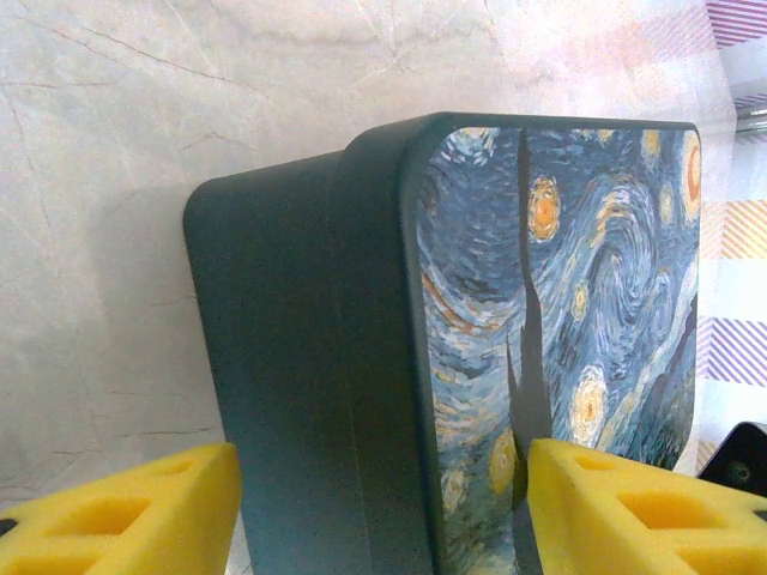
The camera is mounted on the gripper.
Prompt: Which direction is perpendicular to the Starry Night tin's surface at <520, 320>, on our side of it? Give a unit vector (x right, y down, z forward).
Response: x=0.70, y=0.07, z=-0.71

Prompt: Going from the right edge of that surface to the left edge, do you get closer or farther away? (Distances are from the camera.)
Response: Closer

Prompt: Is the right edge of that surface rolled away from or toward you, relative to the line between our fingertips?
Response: Away

